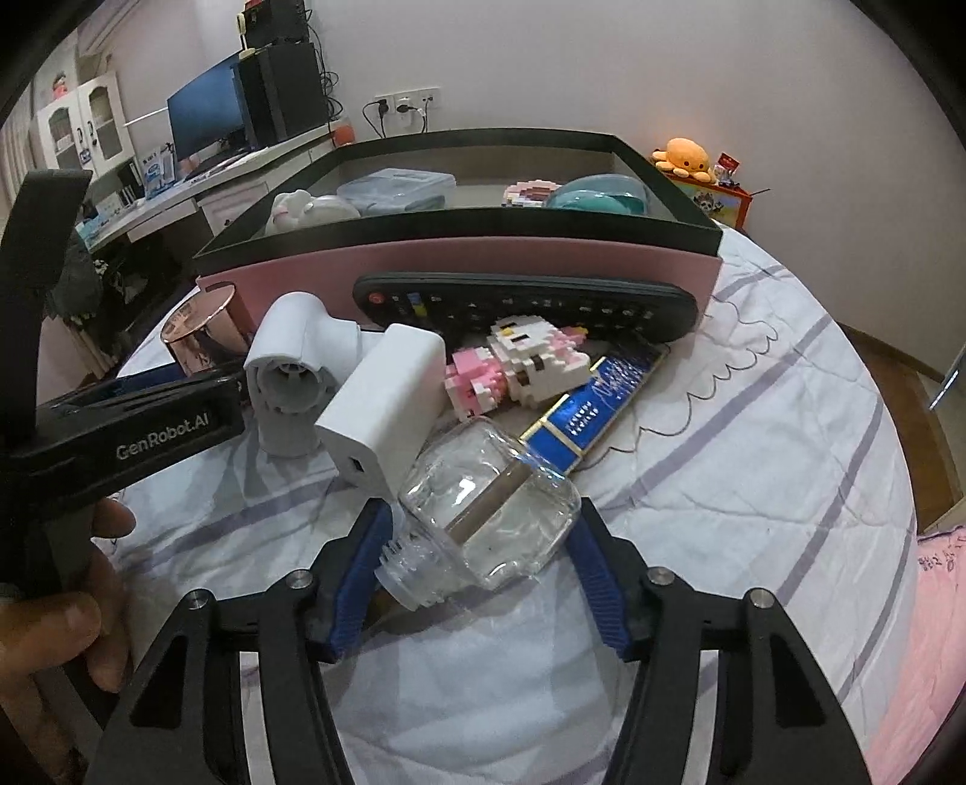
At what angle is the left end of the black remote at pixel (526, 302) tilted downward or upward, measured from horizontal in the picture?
Upward by 1°

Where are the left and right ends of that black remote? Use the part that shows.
(353, 306) and (697, 315)

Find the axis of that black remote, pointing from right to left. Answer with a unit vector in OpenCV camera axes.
(-0.99, -0.03, 0.11)

